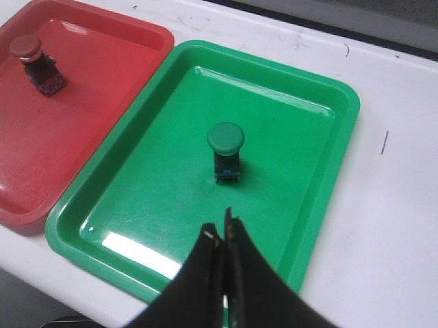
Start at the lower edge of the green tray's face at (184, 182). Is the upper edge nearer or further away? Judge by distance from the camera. Further away.
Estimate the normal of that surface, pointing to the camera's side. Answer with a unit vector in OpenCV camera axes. [-0.02, -0.48, -0.87]
